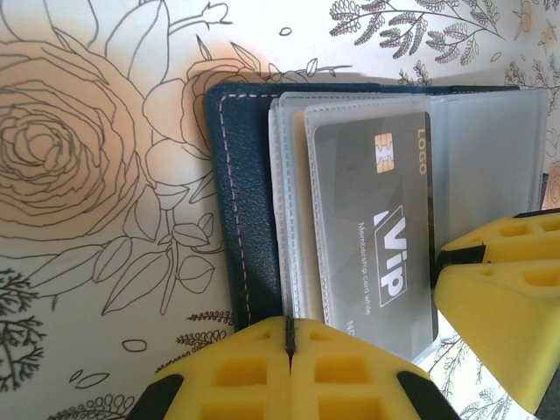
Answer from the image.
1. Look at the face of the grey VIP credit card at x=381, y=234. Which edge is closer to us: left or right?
left
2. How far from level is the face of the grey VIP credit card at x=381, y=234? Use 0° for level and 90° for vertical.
3 degrees
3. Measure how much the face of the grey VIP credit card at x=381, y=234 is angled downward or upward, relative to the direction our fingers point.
18 degrees up
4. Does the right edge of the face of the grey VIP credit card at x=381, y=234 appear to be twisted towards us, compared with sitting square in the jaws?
no
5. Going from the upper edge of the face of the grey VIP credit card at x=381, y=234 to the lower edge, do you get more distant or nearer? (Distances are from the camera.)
more distant
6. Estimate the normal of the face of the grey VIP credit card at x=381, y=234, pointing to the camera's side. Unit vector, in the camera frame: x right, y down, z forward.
x=0.56, y=0.10, z=-0.82
